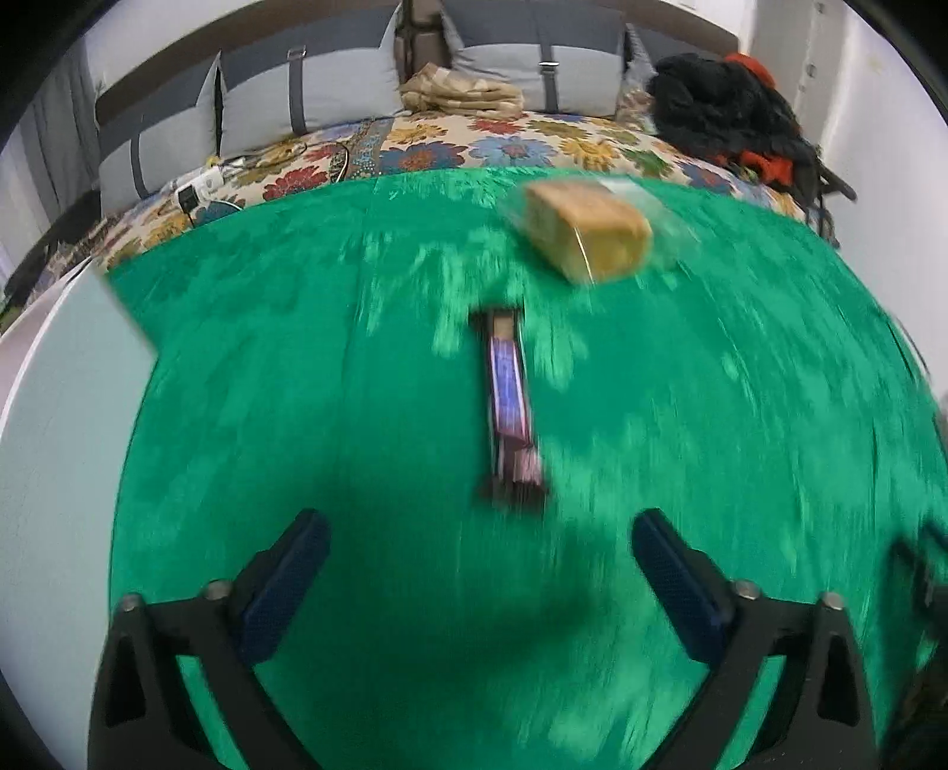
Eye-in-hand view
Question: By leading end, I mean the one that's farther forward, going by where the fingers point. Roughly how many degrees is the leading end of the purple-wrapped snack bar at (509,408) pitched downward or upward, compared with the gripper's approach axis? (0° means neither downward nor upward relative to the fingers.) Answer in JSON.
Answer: {"direction": "up", "degrees": 44}

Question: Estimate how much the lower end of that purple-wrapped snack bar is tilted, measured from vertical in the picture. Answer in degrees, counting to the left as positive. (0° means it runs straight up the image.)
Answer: -6

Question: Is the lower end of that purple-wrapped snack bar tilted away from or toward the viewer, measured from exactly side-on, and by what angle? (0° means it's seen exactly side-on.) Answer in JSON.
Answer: {"direction": "toward", "degrees": 32}

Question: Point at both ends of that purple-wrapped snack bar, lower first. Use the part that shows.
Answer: (519,512) and (497,305)

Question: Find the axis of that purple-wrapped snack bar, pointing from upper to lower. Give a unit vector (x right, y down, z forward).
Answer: [0.04, 0.83, -0.55]

